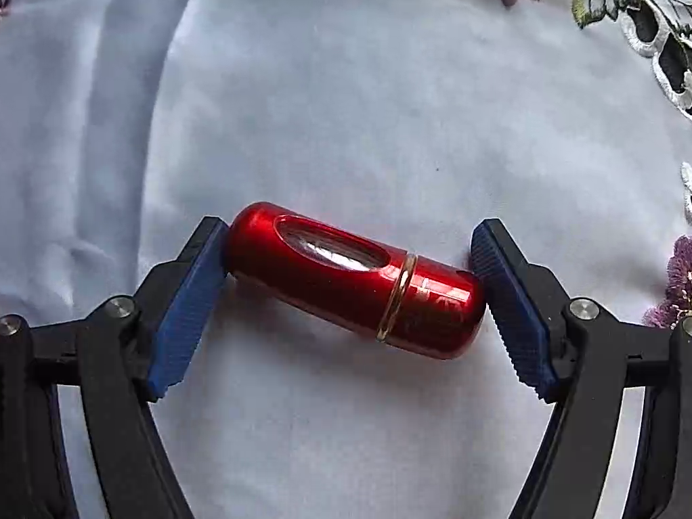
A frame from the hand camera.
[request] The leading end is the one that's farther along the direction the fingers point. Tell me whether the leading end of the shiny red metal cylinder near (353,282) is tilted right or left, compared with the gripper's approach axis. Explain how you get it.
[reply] Ends: left (230,227); right (479,325)
Axis, right to left (right, down, forward): x=-0.92, y=-0.37, z=0.13
Fingers: x=0.01, y=-0.57, z=0.82
Result: left
